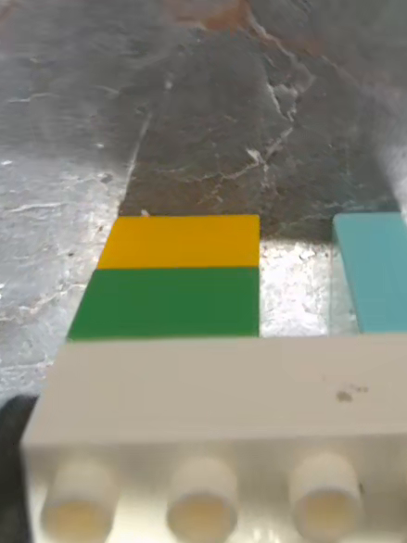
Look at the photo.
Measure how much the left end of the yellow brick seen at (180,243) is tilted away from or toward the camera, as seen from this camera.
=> 1° toward
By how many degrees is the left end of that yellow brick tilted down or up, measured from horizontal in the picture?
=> 2° down
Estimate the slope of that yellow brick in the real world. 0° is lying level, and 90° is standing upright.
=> 7°
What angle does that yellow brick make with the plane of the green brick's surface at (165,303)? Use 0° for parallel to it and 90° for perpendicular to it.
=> 1°
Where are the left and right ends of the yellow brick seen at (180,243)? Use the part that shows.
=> (97,246) and (260,240)
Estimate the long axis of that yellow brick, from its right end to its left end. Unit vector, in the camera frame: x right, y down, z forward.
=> [-1.00, 0.03, -0.05]
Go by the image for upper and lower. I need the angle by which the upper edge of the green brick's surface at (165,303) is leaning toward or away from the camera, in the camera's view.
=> 53° away
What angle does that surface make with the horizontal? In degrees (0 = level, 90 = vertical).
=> 87°
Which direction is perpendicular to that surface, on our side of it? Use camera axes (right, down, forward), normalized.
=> [0.01, -0.82, -0.57]
